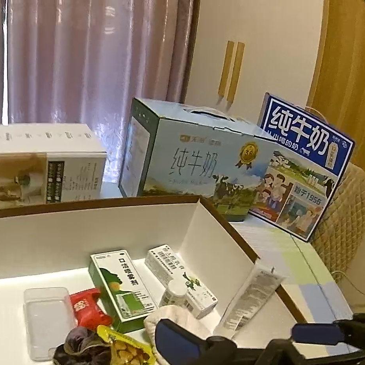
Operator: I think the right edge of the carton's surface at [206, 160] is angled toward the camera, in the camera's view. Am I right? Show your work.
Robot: Normal (right, down, forward): [0.43, 0.52, -0.74]
Result: Nope
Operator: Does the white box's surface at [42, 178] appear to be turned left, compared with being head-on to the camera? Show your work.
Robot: Normal (right, down, forward): [0.48, 0.52, -0.71]
Result: Nope
